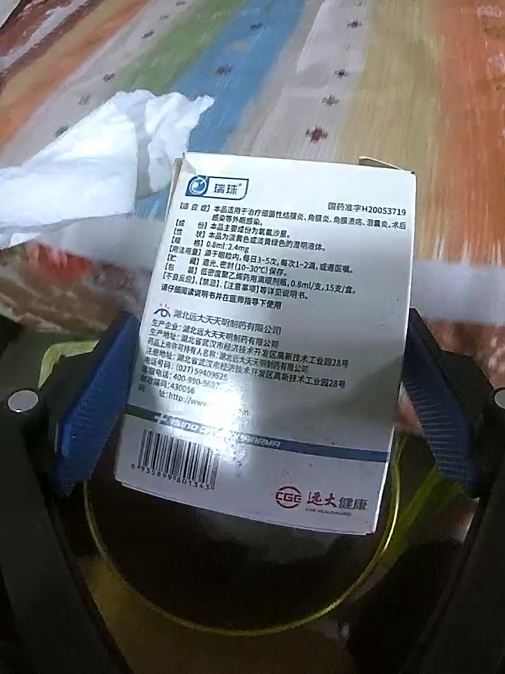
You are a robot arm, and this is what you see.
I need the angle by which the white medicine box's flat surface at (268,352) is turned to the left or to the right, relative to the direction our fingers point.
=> left by 10 degrees
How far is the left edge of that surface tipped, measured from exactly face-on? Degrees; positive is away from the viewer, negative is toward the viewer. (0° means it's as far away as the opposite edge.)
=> 8
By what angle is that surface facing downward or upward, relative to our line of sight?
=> up by 3 degrees
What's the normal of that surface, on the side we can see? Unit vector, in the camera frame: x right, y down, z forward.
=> (-0.17, -0.09, -0.98)
